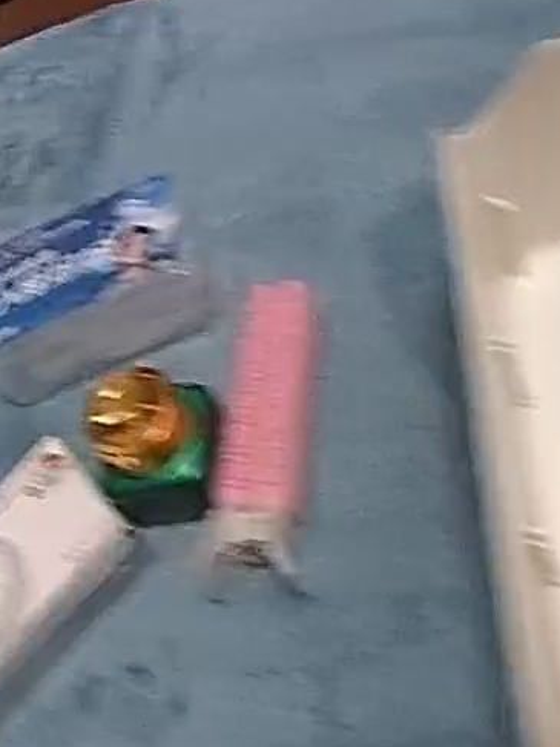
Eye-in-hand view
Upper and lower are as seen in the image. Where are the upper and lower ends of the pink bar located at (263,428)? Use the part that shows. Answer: (285,278) and (248,578)
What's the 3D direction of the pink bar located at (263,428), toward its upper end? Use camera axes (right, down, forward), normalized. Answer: (0.10, -0.84, 0.53)
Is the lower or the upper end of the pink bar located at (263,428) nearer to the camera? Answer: lower
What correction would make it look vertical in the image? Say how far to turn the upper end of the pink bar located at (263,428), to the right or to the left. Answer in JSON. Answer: {"turn": "left", "degrees": 7}
